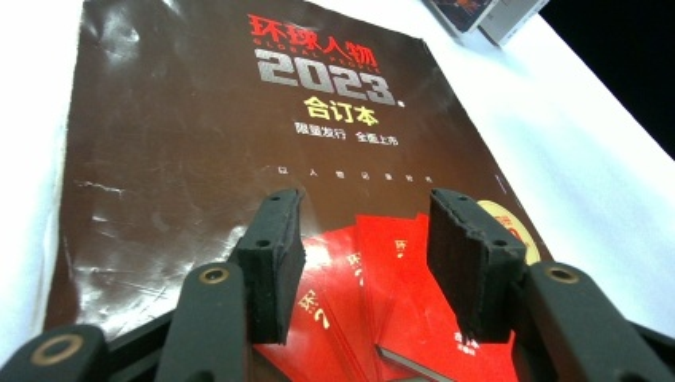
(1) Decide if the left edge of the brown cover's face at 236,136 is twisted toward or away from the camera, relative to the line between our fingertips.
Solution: Toward.
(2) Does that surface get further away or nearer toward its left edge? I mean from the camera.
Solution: Nearer.
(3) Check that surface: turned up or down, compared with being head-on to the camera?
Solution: Up.
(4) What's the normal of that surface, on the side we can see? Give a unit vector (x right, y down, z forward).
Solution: (0.46, -0.53, -0.71)
